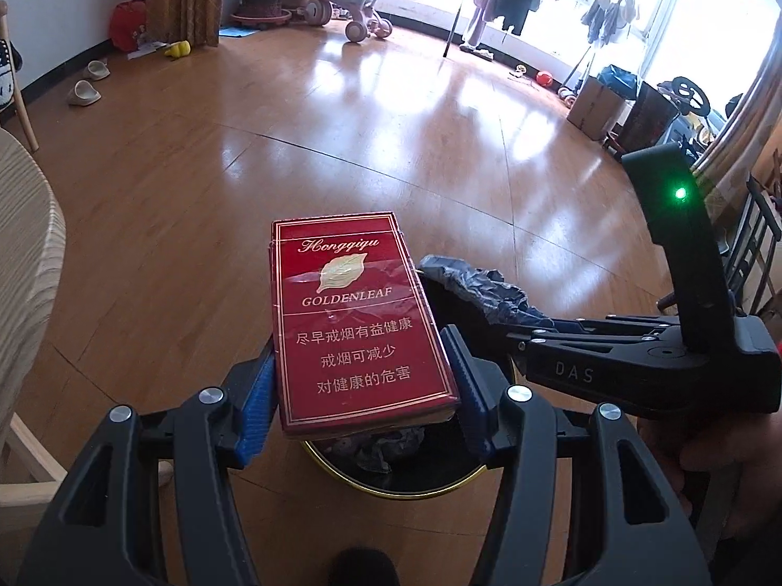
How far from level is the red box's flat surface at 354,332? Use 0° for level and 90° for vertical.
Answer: 10 deg.
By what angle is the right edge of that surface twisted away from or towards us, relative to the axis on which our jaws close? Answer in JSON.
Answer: {"direction": "away", "degrees": 2}
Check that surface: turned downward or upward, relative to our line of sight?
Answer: Up.
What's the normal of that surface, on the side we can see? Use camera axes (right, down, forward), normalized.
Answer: [0.12, -0.60, -0.79]
